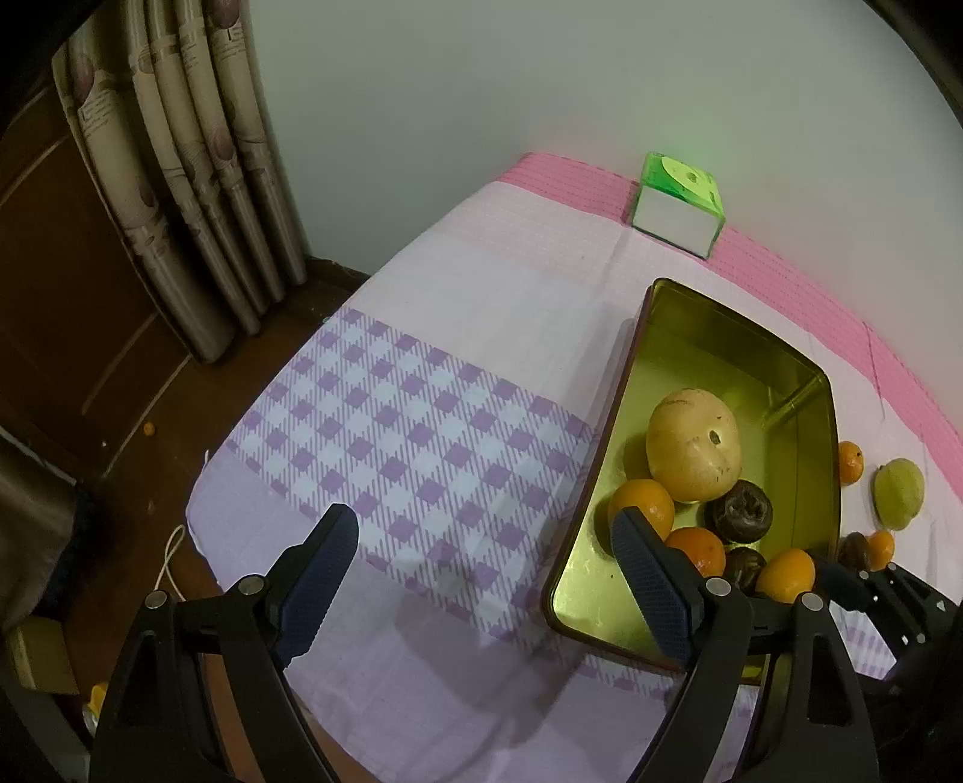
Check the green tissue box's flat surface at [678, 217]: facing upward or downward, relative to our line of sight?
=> Down
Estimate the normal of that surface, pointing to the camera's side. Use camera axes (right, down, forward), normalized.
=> x=-0.41, y=0.75, z=-0.52
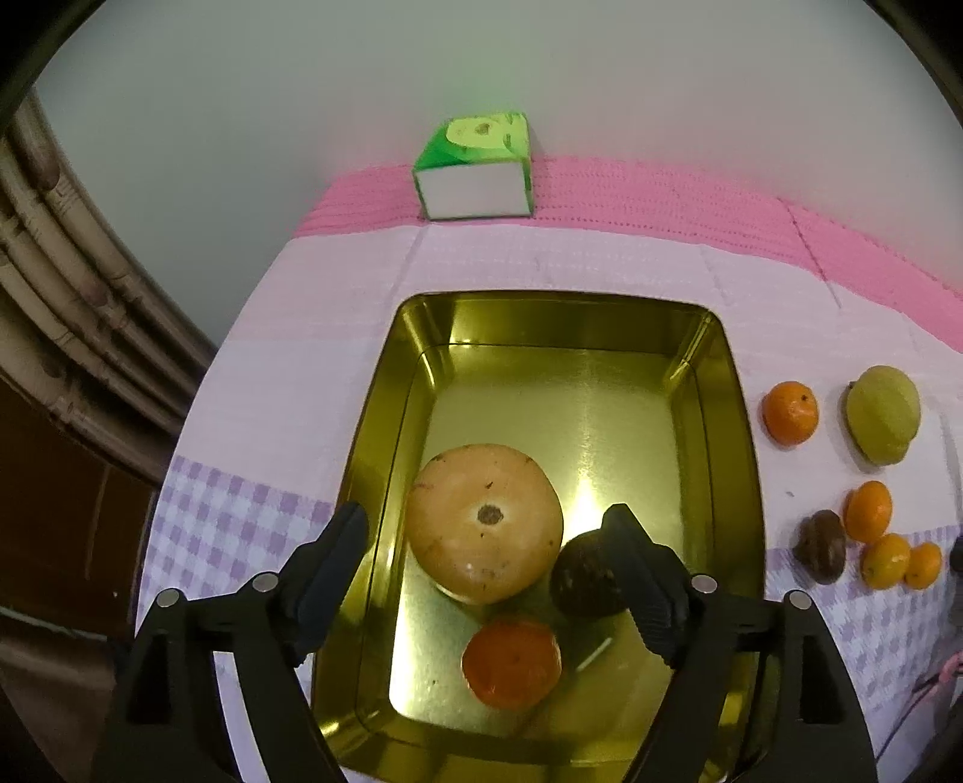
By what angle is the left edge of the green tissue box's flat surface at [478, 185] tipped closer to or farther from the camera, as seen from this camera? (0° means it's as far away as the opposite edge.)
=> Farther by 6°
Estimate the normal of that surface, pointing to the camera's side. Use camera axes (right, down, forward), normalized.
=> x=-0.08, y=0.85, z=-0.53
